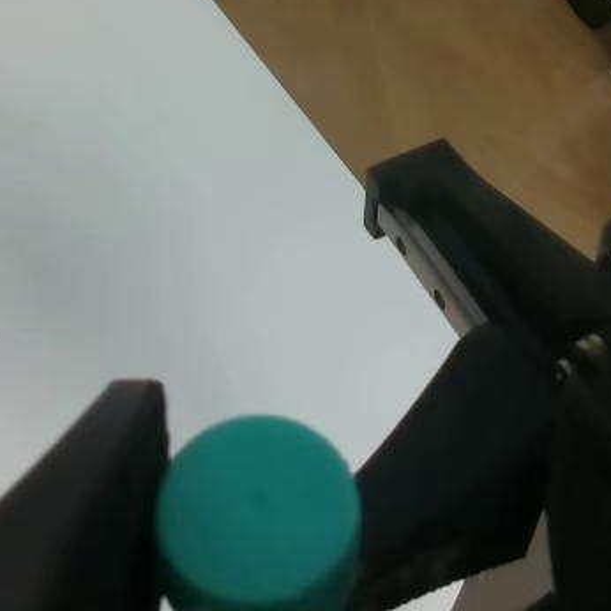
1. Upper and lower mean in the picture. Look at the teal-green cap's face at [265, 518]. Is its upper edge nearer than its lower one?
No
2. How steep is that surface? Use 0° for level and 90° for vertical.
39 degrees
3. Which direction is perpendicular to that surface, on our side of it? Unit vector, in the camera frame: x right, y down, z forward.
[0.02, -0.62, -0.78]
